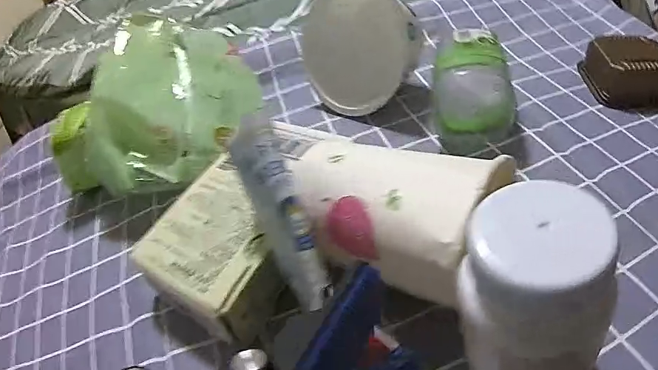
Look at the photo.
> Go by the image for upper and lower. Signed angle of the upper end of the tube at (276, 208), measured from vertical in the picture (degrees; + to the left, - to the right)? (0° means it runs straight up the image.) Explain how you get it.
Ends: upper (240, 105); lower (321, 307)
Result: 22
